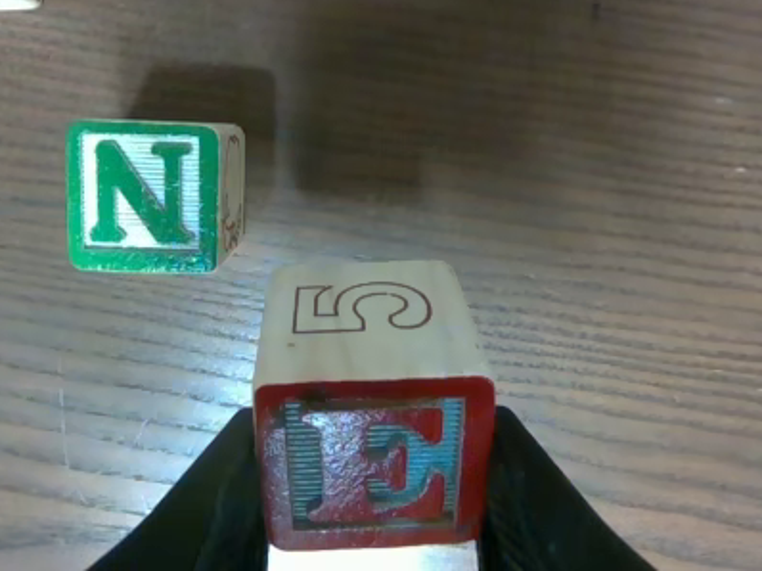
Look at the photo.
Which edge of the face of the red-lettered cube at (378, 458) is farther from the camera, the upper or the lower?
Lower
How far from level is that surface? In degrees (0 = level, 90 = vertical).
12°
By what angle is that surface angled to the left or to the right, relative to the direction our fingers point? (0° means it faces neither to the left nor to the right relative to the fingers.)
Right by 2°
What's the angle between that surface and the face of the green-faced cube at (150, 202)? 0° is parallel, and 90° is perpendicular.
13°
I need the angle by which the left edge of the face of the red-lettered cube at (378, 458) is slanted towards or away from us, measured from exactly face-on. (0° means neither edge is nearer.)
Towards by 4°
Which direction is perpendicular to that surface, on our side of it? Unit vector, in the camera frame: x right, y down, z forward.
(0.06, 0.45, -0.89)
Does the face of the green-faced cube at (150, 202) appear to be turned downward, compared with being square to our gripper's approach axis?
No
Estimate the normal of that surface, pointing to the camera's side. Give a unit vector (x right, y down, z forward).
(0.06, 0.24, -0.97)
